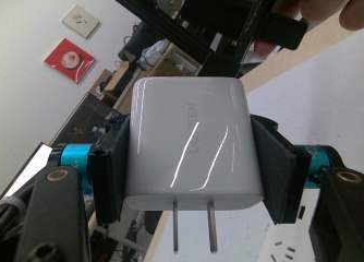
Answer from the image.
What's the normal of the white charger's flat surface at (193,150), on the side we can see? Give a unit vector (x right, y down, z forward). (0.05, -0.47, -0.88)
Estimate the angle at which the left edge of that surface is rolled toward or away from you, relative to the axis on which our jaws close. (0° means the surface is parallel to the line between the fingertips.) 0°
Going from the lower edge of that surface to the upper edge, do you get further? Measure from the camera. Yes
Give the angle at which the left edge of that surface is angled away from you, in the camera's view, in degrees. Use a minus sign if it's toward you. -6
